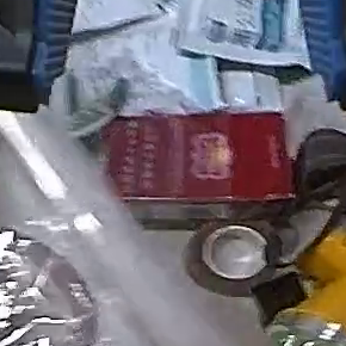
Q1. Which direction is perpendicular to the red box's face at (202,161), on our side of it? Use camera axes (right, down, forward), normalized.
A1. [-0.02, -0.51, -0.86]

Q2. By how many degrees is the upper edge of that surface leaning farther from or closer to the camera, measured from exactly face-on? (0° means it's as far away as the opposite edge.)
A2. 31 deg farther

